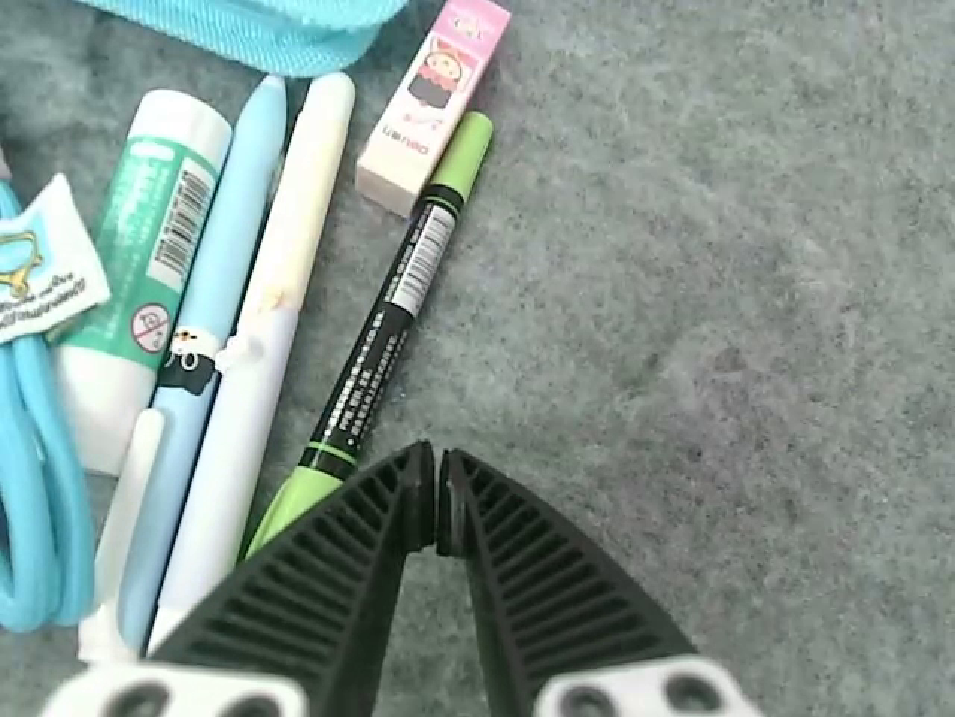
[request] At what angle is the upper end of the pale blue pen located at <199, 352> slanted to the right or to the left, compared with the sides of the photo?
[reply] 14° right.
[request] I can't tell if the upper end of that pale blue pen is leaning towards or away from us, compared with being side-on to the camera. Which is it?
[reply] Away.
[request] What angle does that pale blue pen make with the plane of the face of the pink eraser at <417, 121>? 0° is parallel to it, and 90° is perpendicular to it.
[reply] 3°.
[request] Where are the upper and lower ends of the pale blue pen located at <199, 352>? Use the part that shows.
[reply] <269, 74> and <125, 651>
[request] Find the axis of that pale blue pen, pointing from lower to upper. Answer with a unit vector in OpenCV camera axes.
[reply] (0.12, -0.95, 0.28)
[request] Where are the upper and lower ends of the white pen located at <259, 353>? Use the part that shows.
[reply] <334, 70> and <177, 655>
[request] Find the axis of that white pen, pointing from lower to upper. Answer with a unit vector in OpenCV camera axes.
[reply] (0.17, -0.95, 0.26)
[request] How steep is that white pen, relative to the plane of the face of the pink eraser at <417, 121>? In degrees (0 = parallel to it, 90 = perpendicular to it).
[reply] 1°.
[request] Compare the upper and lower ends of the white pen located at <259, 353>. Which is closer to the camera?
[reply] Lower.
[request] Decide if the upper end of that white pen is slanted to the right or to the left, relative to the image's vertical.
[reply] Right.
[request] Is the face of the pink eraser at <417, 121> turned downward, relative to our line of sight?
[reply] No.
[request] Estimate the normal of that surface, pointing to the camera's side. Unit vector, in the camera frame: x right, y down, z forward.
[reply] (0.20, -0.20, -0.96)
